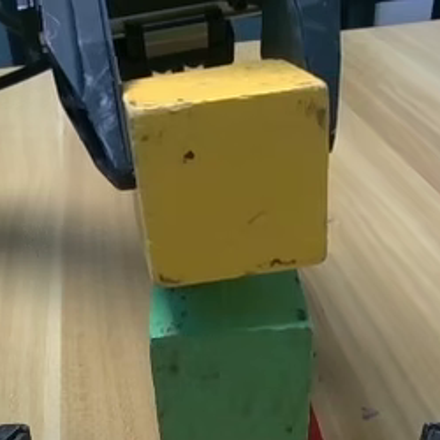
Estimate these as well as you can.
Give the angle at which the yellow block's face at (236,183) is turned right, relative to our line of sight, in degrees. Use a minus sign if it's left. 11
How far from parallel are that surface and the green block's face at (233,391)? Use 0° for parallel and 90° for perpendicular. 5 deg
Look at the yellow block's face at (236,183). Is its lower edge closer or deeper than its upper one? deeper
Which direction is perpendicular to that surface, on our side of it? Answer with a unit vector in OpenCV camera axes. x=0.16, y=0.33, z=-0.93
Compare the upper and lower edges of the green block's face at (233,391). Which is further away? lower
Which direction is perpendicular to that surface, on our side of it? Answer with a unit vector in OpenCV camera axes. x=0.09, y=0.38, z=-0.92
